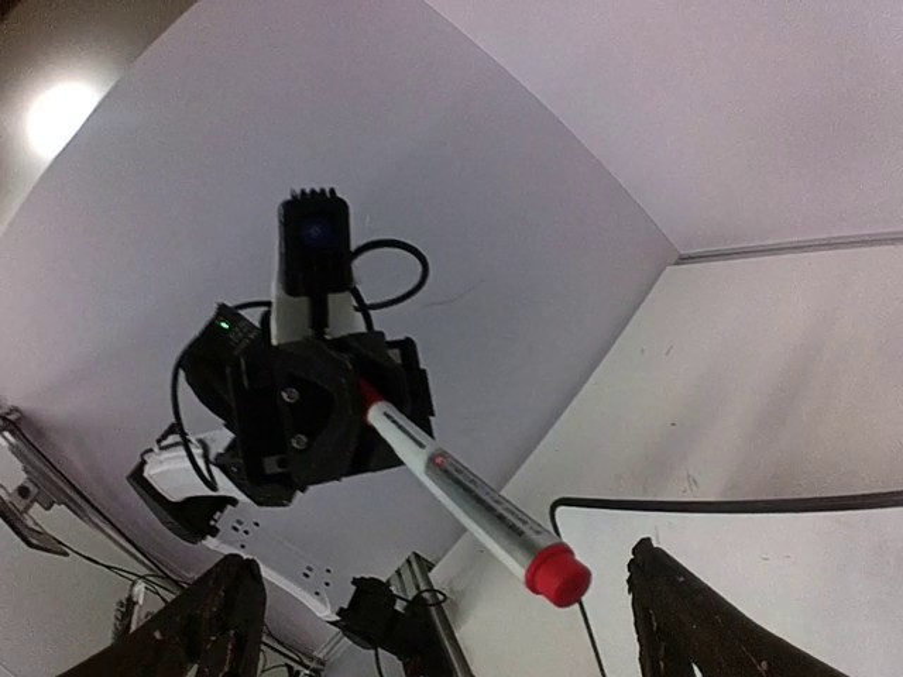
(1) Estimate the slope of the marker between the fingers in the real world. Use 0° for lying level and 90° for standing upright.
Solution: 18°
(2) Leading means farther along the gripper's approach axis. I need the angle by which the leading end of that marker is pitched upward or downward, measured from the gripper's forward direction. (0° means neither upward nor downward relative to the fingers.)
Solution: down by 12°
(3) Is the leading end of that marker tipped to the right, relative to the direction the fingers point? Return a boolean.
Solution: false
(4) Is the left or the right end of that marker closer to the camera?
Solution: right
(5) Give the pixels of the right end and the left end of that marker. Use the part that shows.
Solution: (583, 595) and (355, 391)
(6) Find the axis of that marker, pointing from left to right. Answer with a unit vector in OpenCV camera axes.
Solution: x=0.49, y=0.21, z=-0.84
